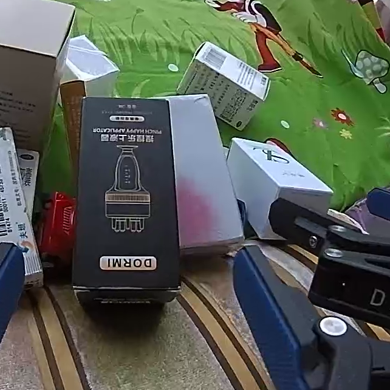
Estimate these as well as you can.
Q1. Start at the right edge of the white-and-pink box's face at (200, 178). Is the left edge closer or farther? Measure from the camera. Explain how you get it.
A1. Normal (right, down, forward): x=0.29, y=-0.44, z=-0.85
Result: closer

